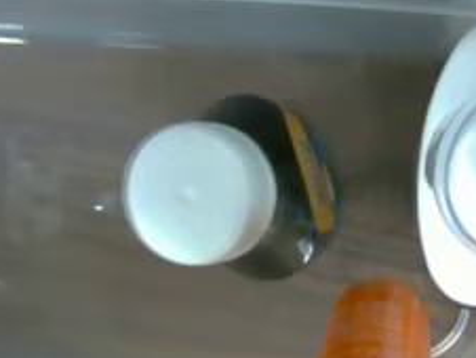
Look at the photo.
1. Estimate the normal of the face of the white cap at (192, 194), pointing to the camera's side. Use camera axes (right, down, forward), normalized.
(-0.21, 0.00, -0.98)
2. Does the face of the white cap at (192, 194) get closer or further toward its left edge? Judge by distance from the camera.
Further.
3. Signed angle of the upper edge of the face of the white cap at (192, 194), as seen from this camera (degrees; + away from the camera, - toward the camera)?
-1
